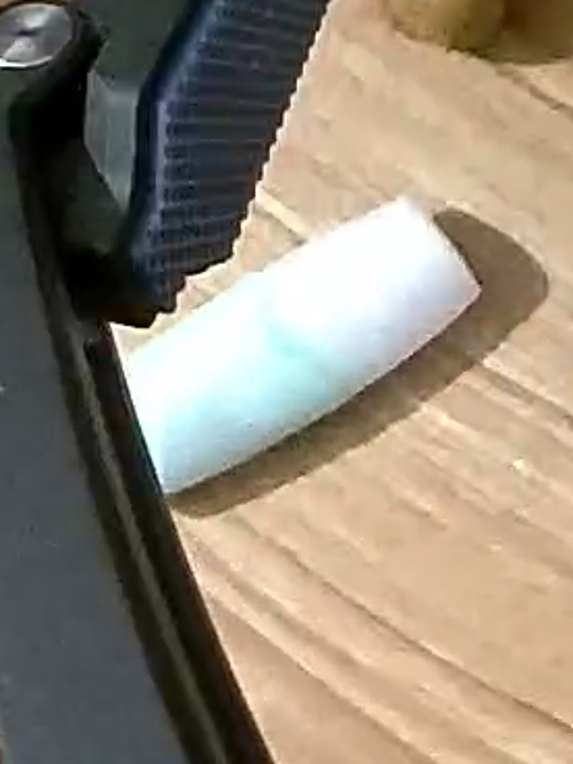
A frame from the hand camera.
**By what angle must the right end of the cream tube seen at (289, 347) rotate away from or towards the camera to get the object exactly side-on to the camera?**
Turn it 7 deg away from the camera.

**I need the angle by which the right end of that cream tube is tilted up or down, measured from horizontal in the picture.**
33 deg up.

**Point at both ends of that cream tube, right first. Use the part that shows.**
(447, 239) and (128, 447)

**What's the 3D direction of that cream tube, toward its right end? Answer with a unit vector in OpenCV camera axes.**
x=0.80, y=-0.59, z=-0.13

